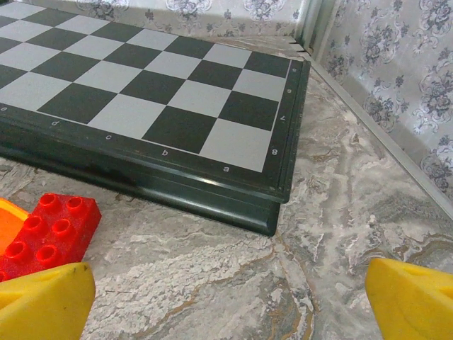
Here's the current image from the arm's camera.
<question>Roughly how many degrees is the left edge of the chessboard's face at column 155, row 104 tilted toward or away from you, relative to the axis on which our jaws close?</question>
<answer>6° toward</answer>
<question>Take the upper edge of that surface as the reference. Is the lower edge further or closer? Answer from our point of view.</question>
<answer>Closer</answer>
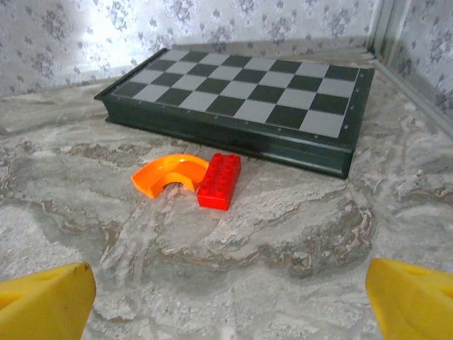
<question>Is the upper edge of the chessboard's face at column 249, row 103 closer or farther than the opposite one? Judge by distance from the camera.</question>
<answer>Farther</answer>
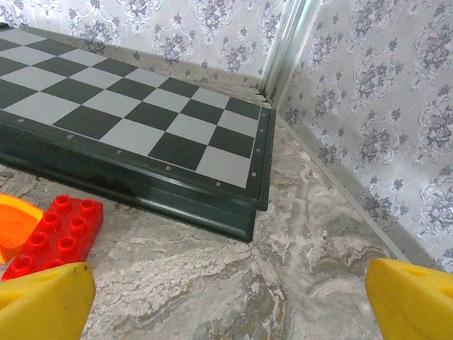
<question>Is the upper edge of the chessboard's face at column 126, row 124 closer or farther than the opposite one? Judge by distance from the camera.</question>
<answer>Farther</answer>
